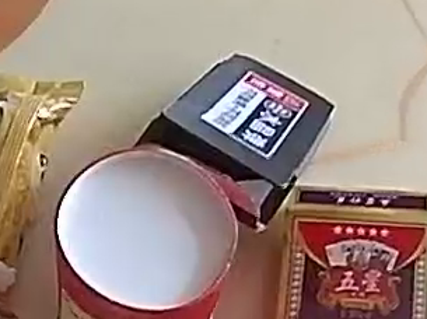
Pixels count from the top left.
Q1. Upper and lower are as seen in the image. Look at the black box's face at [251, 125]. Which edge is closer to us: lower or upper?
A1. Lower

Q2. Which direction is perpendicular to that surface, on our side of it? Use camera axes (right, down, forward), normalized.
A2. [0.38, -0.81, -0.44]

